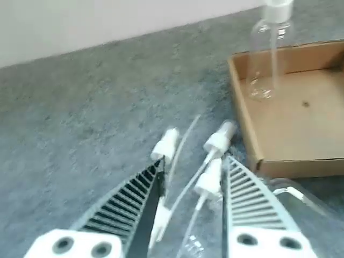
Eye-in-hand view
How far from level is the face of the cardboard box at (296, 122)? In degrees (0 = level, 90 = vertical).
0°.

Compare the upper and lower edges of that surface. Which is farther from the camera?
The upper edge.

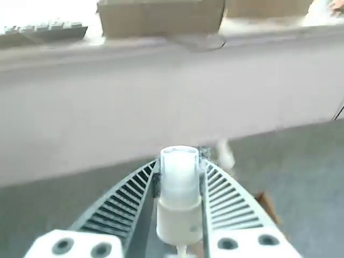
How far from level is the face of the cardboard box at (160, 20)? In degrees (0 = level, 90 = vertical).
75°.

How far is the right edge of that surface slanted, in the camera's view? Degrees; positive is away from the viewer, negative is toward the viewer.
4

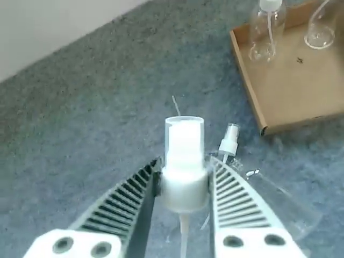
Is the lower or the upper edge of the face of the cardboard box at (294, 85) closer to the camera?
The lower edge.

